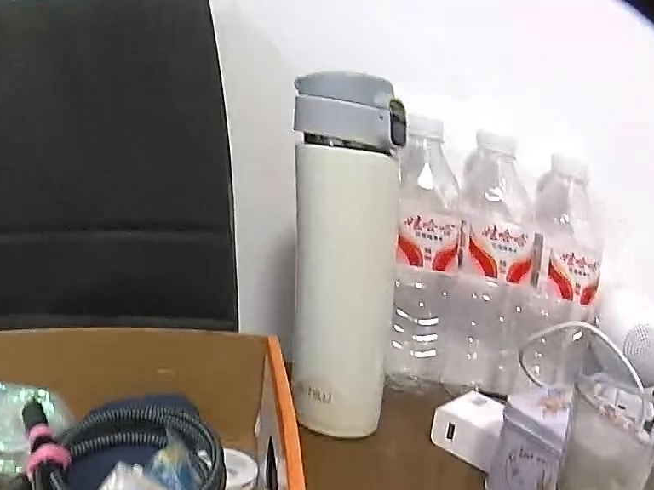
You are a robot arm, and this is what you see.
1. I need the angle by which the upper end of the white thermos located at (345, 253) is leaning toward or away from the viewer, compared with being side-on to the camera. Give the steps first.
Ends: upper (341, 70); lower (330, 438)
Axis, lower to upper (right, down, forward): [0.08, -0.99, -0.15]
Result: 10° toward
